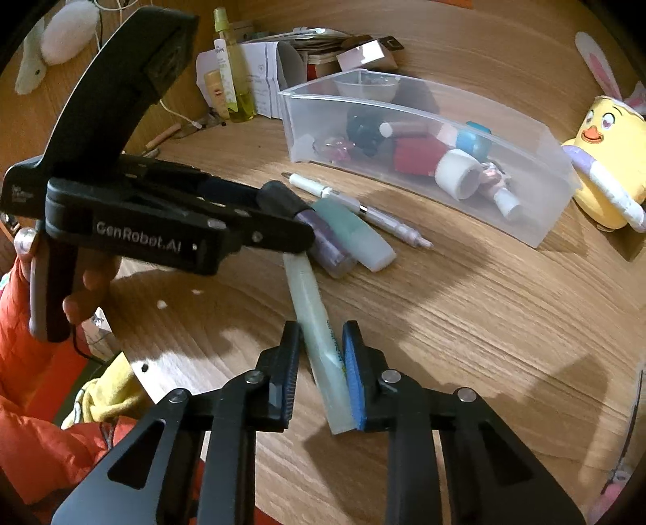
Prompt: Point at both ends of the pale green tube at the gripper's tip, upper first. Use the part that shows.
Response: column 292, row 251 and column 347, row 431

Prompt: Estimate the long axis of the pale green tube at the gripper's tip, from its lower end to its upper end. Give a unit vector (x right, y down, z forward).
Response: [-0.28, -0.75, 0.60]

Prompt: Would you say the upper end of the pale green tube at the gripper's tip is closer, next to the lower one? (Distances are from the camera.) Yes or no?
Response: No.

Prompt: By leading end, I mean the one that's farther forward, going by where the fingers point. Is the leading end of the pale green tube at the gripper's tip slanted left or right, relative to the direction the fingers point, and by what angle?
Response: 19° left.

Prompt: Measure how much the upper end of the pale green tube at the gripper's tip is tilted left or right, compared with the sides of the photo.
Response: 17° left.

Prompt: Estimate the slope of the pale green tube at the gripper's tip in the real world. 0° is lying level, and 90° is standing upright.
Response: 0°.

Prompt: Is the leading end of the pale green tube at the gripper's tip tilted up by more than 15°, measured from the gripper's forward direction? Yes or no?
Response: Yes.

